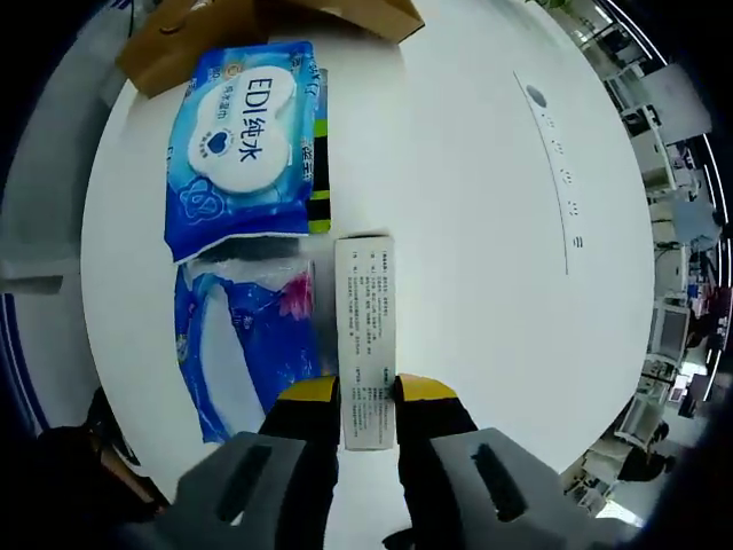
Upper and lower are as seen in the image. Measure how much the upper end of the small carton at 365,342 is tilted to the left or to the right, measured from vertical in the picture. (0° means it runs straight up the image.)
0°

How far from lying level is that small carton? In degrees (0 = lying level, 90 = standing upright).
5°

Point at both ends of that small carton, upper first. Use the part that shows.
365,233 and 366,450

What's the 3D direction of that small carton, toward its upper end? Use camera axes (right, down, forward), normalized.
x=0.00, y=-1.00, z=0.06

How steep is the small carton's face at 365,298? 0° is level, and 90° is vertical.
11°

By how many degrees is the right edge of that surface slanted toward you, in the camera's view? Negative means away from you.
3

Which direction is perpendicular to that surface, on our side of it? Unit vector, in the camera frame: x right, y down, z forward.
x=-0.04, y=0.00, z=-1.00

